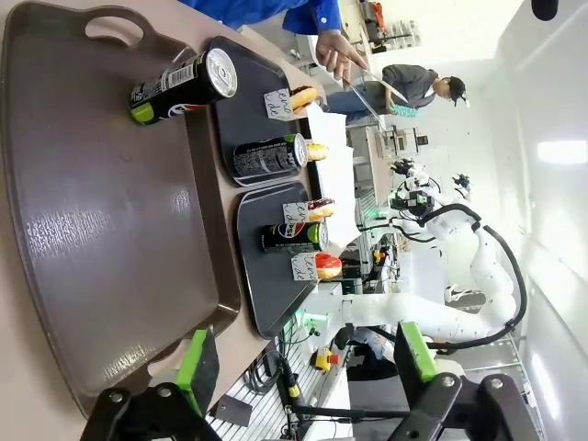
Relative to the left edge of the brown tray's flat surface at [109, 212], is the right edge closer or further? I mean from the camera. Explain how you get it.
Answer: Normal (right, down, forward): [0.92, -0.09, -0.39]
Result: Further
